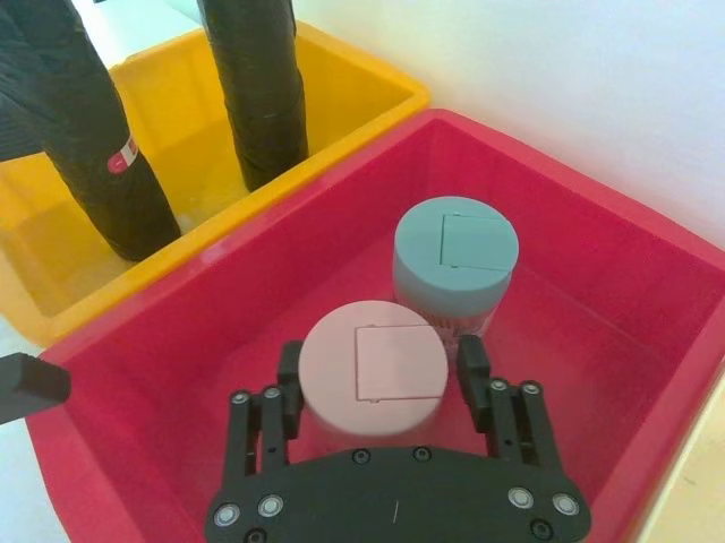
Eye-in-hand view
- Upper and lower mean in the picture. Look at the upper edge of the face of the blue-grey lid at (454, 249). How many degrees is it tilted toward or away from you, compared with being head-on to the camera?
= Away by 36°.
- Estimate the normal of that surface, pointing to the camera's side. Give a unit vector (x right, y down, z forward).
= [-0.07, -0.54, -0.84]
